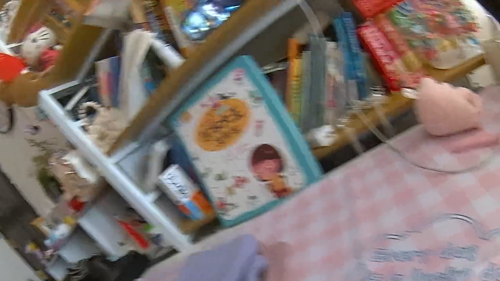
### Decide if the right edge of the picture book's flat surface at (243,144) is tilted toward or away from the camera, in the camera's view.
toward the camera

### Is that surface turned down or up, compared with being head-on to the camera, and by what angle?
down by 6 deg

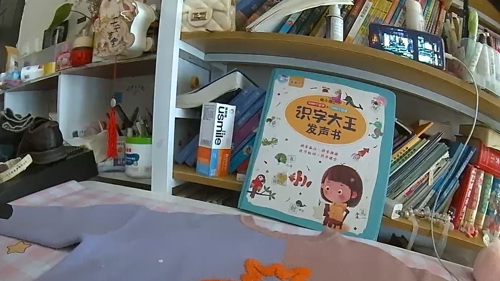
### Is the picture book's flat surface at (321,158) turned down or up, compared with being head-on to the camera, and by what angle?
up by 16 deg

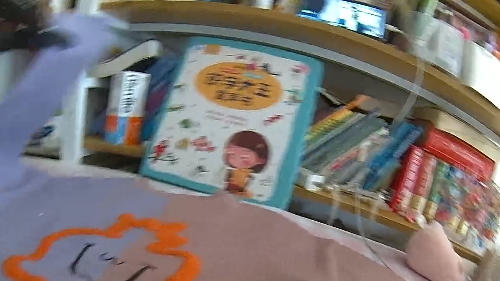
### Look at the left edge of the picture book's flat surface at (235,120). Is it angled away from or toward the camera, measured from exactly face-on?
away from the camera

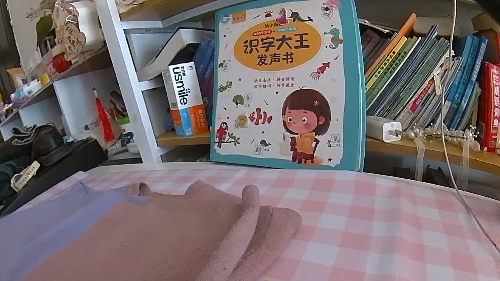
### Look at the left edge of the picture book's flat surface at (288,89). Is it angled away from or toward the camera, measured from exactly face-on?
away from the camera

